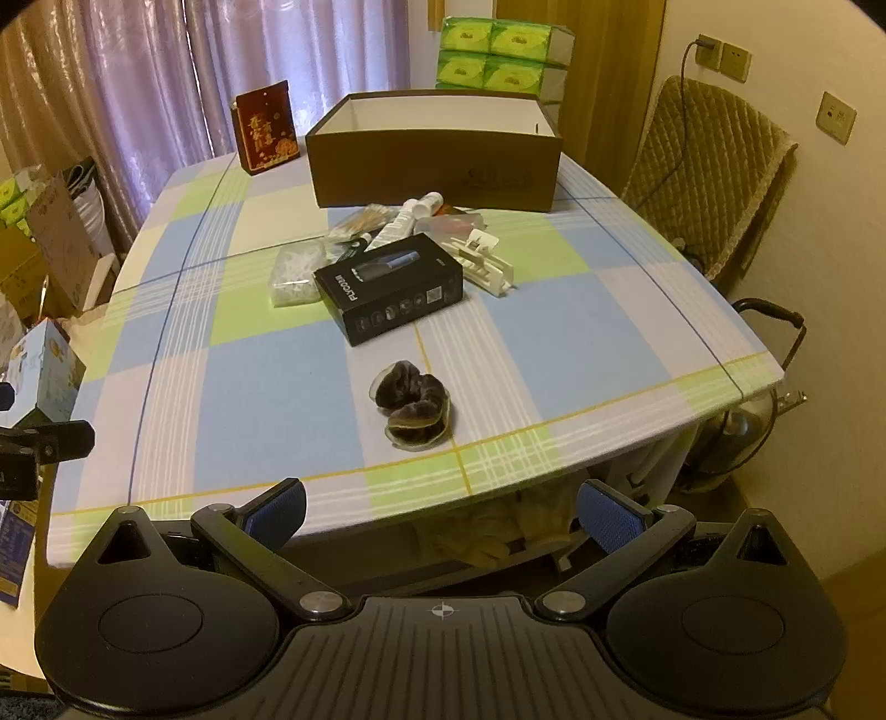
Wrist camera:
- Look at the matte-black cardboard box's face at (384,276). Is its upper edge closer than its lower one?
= No.
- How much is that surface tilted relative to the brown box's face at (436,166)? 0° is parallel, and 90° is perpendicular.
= 87°.
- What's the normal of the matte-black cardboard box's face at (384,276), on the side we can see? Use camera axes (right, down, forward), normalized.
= (0.02, -0.65, -0.76)
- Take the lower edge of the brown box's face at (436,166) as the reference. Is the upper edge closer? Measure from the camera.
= Yes.
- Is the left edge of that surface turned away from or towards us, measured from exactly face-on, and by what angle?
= 3° away.
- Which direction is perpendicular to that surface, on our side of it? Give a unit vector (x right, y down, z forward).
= (-0.04, 0.79, -0.61)
